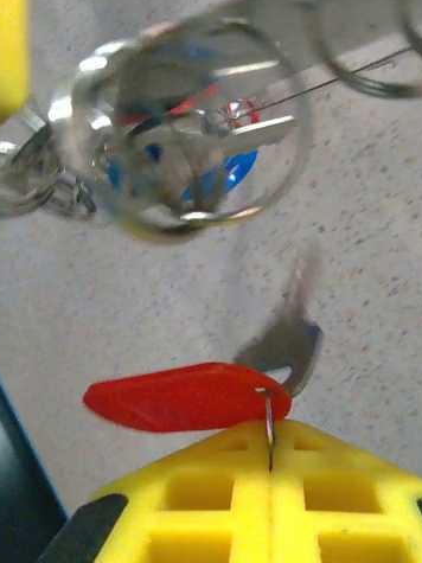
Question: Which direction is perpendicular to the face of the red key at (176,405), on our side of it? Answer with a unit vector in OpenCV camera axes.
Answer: (-0.17, 0.69, -0.70)

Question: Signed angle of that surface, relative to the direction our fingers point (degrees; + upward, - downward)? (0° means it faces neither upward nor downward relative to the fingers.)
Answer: -16

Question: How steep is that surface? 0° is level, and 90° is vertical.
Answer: 41°

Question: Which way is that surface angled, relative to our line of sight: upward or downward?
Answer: down

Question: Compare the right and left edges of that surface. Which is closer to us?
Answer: right

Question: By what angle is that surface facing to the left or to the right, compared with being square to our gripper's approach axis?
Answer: 4° left

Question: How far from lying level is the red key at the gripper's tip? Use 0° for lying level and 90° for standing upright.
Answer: 26°

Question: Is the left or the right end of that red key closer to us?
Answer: right

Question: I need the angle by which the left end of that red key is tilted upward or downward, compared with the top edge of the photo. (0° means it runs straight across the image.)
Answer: 5° down

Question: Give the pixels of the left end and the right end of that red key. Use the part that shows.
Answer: (83,408) and (290,390)

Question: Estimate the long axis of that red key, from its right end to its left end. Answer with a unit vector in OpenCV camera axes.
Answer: (-0.93, 0.14, 0.34)

